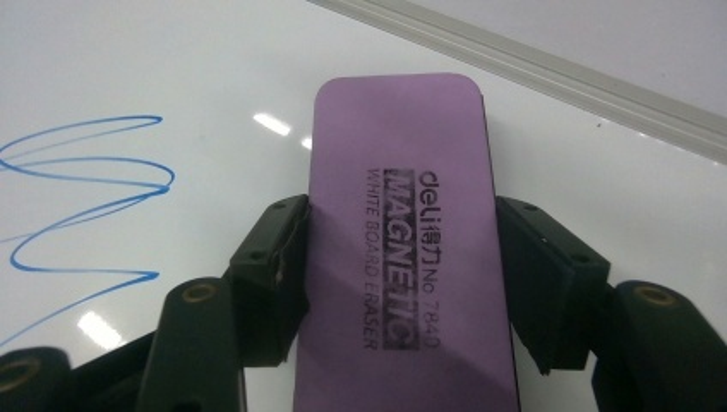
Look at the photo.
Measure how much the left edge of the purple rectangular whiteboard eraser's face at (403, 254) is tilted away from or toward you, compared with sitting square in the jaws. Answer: away by 5°
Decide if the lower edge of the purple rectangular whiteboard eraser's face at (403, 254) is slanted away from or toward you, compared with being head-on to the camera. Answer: toward
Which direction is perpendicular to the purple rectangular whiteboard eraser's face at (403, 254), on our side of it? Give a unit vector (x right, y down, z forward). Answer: x=-0.07, y=-0.28, z=-0.96
